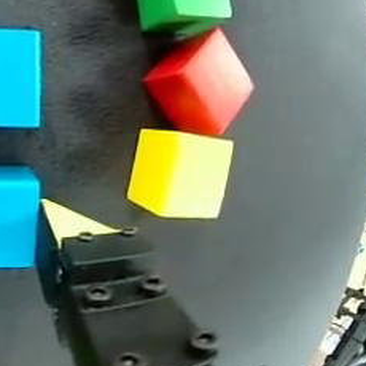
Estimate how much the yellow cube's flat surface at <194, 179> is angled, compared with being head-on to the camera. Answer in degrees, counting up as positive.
-13
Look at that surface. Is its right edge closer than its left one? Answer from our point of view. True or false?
False
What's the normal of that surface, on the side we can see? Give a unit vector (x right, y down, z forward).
[0.56, 0.20, -0.80]
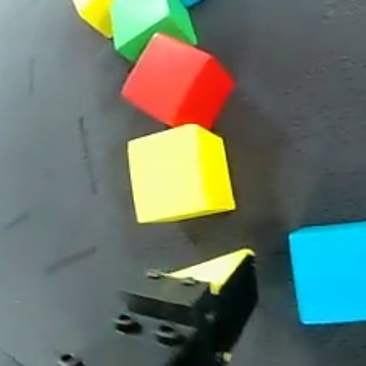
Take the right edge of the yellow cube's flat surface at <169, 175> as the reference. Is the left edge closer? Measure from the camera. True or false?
False
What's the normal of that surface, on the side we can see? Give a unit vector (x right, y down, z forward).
[-0.49, -0.07, -0.87]
